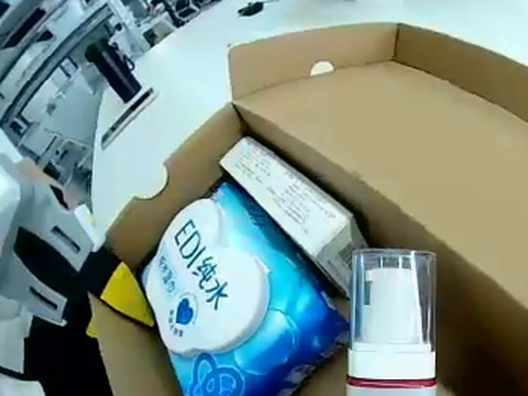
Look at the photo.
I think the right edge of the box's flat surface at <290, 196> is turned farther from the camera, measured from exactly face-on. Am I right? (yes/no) no
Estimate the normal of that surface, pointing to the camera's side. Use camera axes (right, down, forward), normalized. x=-0.52, y=-0.54, z=-0.66
